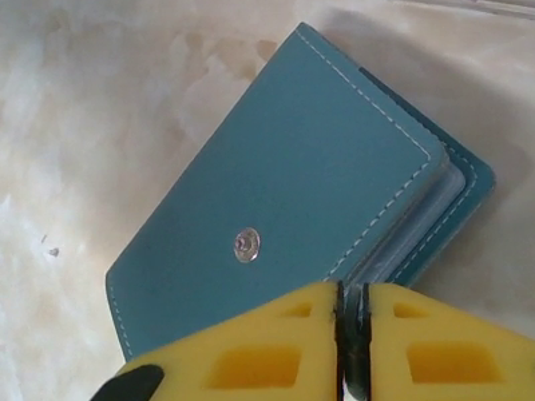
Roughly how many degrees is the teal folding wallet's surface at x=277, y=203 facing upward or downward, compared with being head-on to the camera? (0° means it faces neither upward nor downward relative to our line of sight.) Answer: 16 deg upward
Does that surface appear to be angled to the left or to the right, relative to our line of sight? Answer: to the left
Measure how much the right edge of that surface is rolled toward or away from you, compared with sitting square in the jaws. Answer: 34 deg toward me
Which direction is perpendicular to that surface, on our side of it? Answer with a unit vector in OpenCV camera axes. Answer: [-0.68, -0.21, -0.71]
